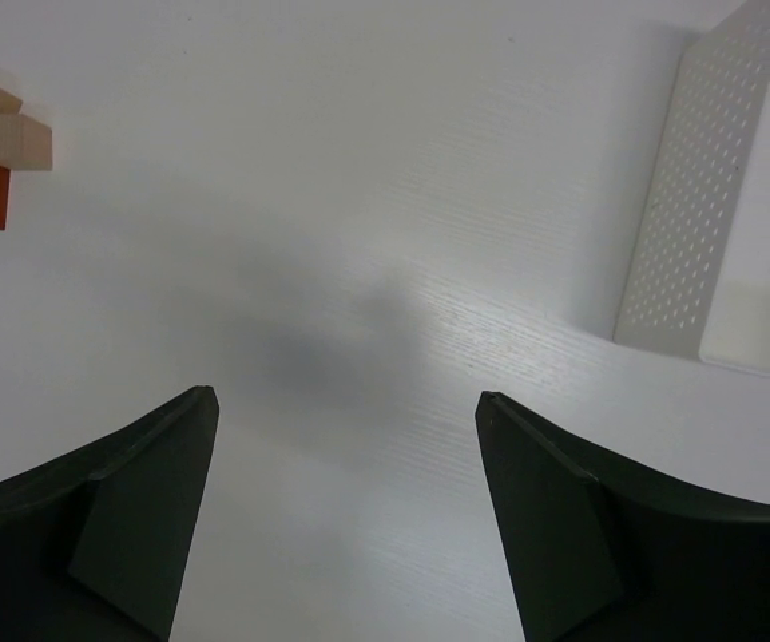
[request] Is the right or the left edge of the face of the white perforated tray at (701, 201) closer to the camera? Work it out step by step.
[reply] Normal (right, down, forward): [-0.98, -0.22, -0.02]
Result: Right
